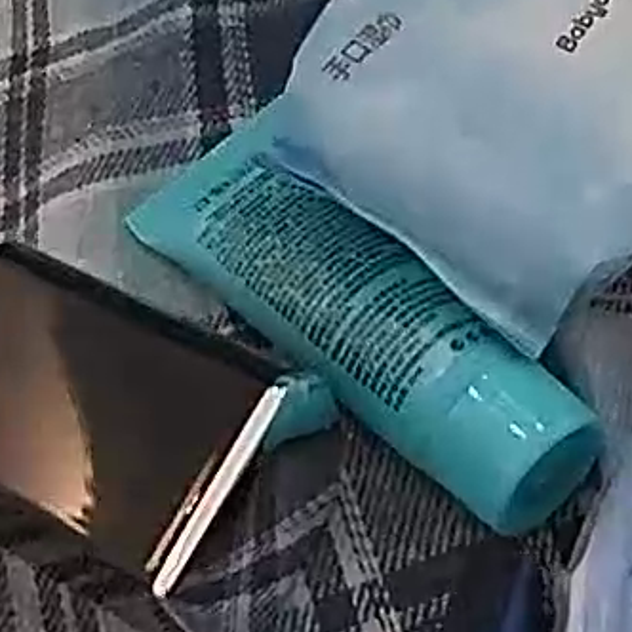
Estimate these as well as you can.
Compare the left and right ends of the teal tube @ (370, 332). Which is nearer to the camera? Right
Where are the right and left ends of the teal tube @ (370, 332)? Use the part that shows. (571, 499) and (175, 158)
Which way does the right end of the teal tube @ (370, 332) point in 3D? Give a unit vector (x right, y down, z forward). (0.65, 0.56, -0.51)
